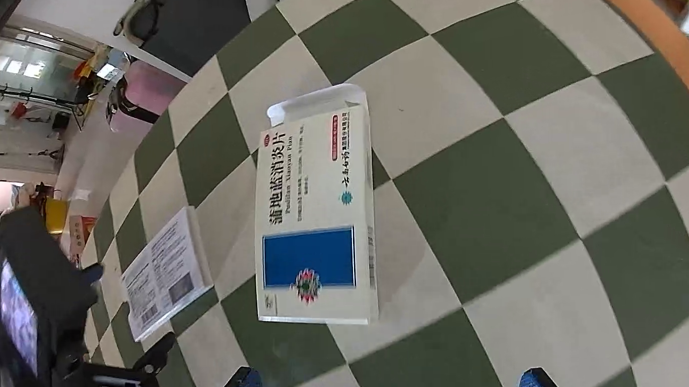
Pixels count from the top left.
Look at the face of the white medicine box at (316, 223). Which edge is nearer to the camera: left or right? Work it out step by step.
Normal (right, down, forward): x=-0.37, y=-0.22, z=-0.90
Result: the right edge
